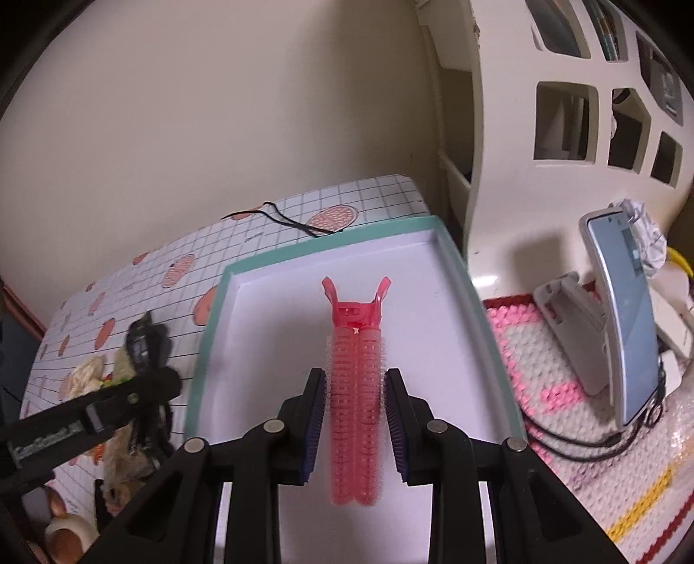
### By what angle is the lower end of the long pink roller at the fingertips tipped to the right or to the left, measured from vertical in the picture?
2 degrees to the left

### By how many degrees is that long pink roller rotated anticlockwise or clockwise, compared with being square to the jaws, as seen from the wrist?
2 degrees clockwise

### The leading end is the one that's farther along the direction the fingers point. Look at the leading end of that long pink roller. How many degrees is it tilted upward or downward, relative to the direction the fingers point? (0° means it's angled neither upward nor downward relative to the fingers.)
61 degrees upward

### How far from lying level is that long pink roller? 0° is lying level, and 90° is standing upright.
22 degrees

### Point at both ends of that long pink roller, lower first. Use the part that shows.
<352, 504> and <358, 277>

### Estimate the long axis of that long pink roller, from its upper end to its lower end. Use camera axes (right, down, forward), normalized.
x=-0.03, y=0.94, z=-0.33

